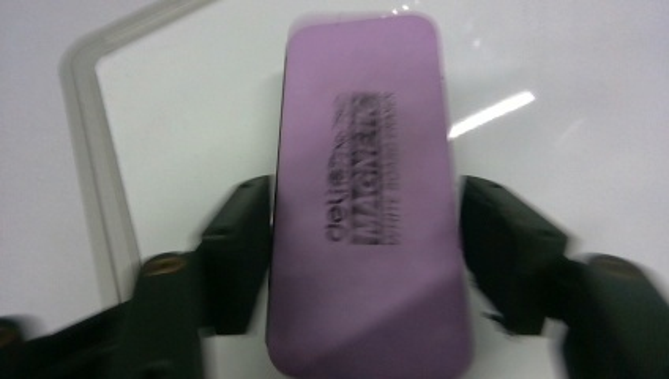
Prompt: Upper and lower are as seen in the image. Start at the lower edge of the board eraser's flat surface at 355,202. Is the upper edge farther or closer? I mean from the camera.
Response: Farther

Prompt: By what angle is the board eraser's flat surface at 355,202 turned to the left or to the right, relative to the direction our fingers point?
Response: 2 degrees to the left

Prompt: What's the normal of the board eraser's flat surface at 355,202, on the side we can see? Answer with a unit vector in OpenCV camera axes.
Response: (-0.03, -0.24, -0.97)

